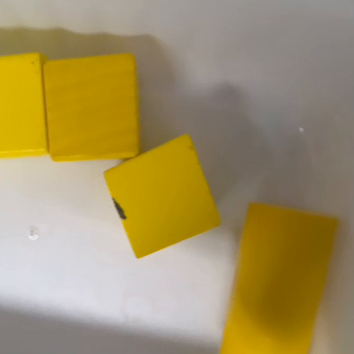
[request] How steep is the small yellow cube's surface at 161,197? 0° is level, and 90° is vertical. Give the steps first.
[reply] Normal (right, down, forward): x=0.14, y=0.06, z=-0.99
Up: x=0.08, y=0.03, z=-1.00
Result: 4 deg
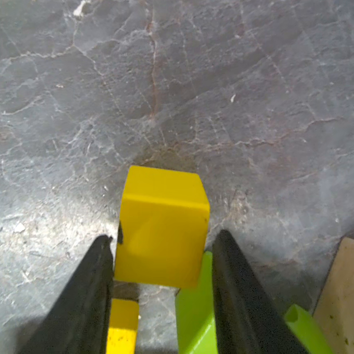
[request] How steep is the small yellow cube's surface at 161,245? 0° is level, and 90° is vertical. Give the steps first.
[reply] Normal (right, down, forward): x=0.08, y=0.32, z=-0.95
Up: x=0.07, y=0.37, z=-0.93
Result: 3 deg
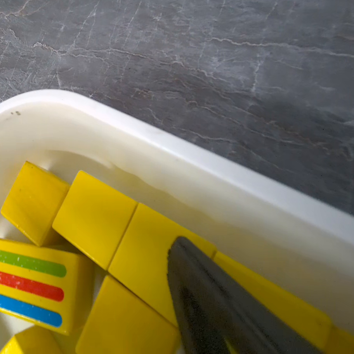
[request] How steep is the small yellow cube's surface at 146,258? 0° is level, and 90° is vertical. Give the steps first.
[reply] Normal (right, down, forward): x=-0.03, y=-0.23, z=-0.97
Up: x=0.00, y=-0.24, z=-0.97
Result: 1 deg
